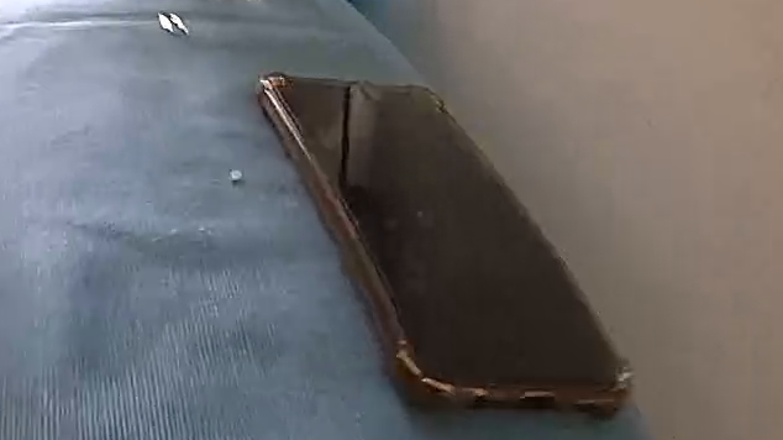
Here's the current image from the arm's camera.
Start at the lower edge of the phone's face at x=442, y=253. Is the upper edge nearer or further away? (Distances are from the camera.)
further away
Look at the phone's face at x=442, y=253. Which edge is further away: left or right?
right
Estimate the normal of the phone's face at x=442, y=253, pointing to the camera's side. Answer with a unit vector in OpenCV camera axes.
x=0.25, y=-0.80, z=-0.54
